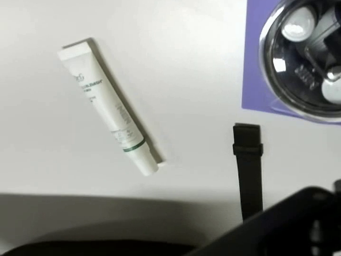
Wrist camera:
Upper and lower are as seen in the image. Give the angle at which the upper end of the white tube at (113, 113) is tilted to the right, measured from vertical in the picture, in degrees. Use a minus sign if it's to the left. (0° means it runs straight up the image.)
-33
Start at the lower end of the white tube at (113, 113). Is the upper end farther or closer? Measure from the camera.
closer
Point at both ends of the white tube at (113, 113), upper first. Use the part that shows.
(70, 46) and (152, 173)
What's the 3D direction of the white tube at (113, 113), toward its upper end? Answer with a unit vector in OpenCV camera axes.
[-0.44, -0.84, -0.30]
